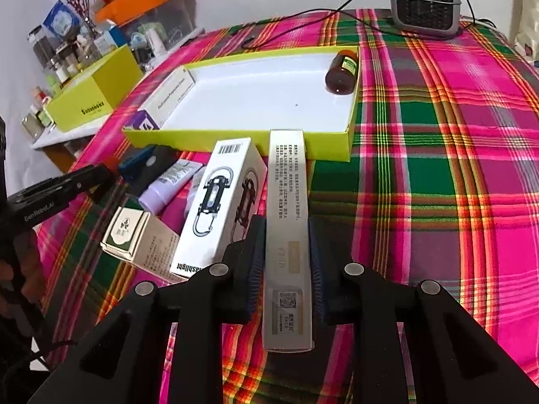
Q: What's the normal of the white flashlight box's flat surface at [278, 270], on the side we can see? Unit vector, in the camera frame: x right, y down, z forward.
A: [-0.10, -0.48, -0.87]
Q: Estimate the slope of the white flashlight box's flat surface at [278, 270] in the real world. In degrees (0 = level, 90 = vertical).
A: 11°
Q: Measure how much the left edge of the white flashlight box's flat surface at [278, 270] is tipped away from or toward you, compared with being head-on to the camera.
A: 5° away from me
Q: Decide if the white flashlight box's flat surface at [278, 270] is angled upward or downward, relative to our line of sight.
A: upward
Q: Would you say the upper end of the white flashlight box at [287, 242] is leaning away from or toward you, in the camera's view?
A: away from me
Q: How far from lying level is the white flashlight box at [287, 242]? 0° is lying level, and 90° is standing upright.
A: 3°
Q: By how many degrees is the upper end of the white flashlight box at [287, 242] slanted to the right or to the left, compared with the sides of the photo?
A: 0°
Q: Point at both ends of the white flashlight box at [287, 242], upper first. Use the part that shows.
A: [287, 130] and [288, 352]
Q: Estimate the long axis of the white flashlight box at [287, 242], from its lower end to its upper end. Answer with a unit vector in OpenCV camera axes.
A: [0.04, -0.88, 0.47]
